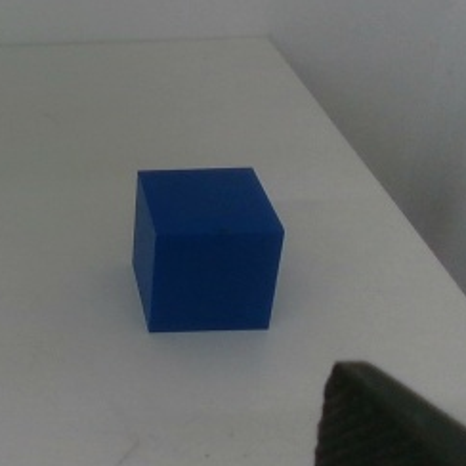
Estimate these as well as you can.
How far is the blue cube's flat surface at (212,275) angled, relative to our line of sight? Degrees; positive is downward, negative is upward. 37
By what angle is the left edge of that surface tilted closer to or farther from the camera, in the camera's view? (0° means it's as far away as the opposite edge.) closer to the camera by 13 deg
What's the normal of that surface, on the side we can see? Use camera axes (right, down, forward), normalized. (0.21, 0.56, -0.80)
